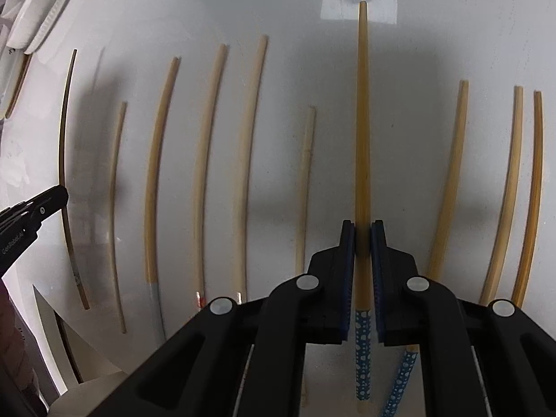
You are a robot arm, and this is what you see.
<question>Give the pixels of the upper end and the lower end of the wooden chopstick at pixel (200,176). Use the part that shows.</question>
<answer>(224,44) and (202,309)</answer>
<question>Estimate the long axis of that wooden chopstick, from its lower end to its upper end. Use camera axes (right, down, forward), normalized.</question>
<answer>x=0.05, y=-1.00, z=-0.04</answer>
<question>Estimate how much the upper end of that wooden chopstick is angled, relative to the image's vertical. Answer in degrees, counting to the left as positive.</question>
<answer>-5</answer>
